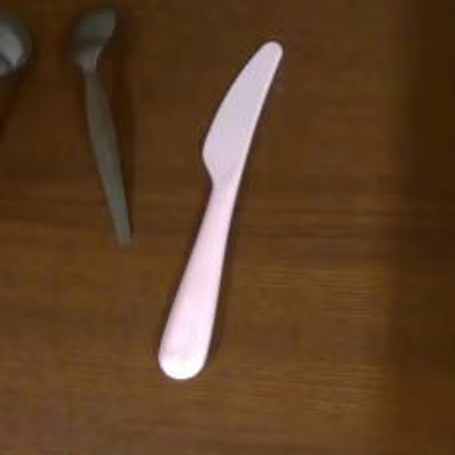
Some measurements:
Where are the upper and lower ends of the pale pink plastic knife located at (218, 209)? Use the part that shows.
(258, 37) and (178, 378)
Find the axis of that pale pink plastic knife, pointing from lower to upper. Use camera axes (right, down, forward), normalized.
x=0.22, y=-0.95, z=0.24
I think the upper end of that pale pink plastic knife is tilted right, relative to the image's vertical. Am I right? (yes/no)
Yes
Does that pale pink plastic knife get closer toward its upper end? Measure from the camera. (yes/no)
No
